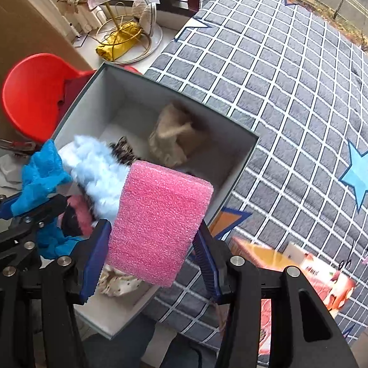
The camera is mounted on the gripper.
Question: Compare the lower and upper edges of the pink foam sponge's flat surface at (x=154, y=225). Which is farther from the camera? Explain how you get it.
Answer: Normal (right, down, forward): (-0.02, 0.09, -1.00)
Result: lower

